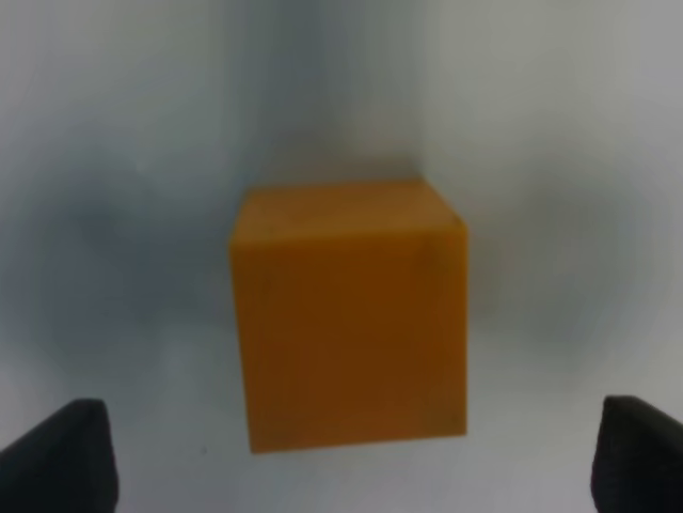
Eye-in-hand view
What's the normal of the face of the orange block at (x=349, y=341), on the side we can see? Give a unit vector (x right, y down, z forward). [0.06, 0.25, -0.97]
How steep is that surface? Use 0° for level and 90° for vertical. 2 deg
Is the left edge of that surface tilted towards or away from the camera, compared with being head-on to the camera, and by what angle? 4 deg towards
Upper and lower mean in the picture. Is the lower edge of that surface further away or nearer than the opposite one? further away
